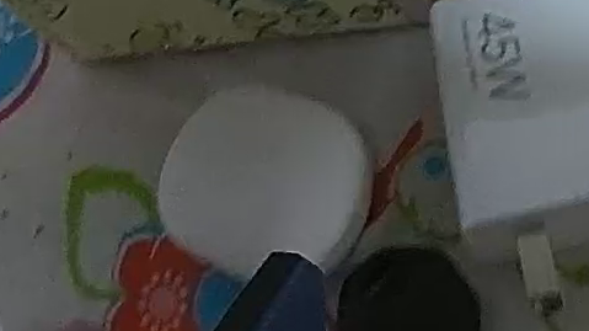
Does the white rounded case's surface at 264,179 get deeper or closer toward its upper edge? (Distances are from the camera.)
Deeper.
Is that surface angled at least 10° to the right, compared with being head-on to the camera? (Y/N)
N
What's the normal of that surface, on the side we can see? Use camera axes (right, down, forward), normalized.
(-0.39, -0.37, -0.84)
